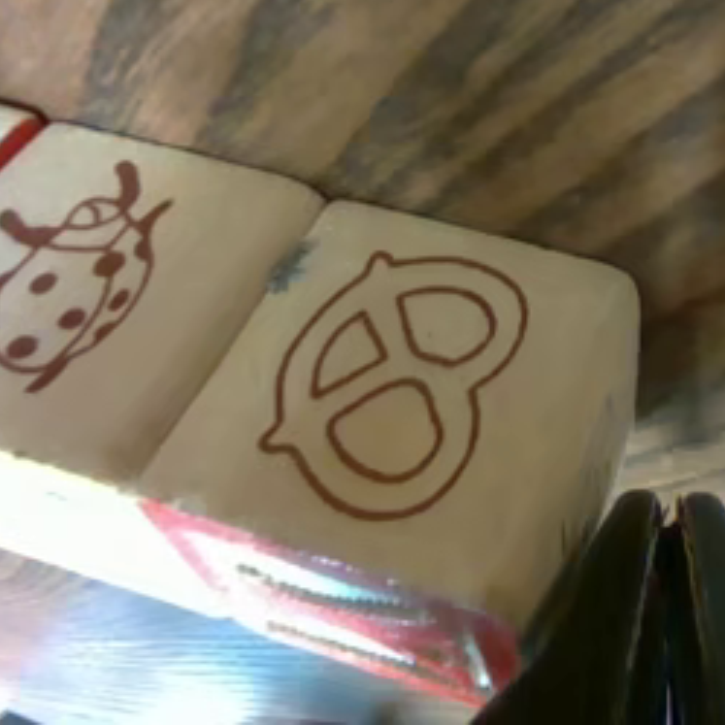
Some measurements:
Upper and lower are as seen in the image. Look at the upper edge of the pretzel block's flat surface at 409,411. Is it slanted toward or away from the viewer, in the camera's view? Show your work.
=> Normal (right, down, forward): x=-0.18, y=-0.48, z=-0.86
Result: Away from the viewer.
